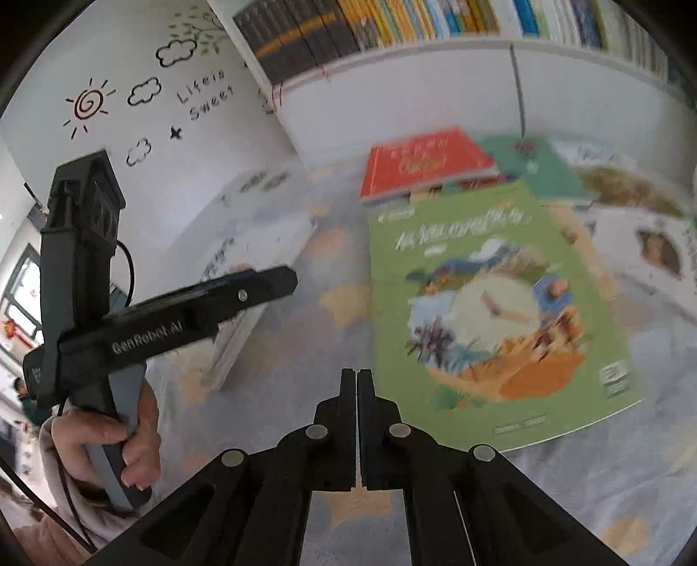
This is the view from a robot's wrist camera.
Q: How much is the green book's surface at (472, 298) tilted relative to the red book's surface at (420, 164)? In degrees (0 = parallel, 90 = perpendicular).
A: 4°
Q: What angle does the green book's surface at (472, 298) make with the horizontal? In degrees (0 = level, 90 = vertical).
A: 5°
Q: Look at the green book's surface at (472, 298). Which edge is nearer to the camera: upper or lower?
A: the lower edge
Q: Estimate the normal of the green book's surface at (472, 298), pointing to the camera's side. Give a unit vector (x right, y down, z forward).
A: x=-0.44, y=-0.62, z=-0.65
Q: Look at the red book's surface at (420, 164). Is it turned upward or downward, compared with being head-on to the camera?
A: upward
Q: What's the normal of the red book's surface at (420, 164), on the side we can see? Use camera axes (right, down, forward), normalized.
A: x=-0.41, y=-0.68, z=-0.61
